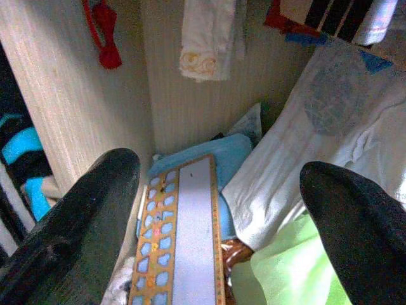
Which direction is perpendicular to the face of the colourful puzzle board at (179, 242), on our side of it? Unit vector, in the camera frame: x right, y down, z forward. x=-0.45, y=-0.59, z=-0.67
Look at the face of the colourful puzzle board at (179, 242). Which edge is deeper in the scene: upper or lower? Upper.
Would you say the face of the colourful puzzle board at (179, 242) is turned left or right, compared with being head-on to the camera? Left.
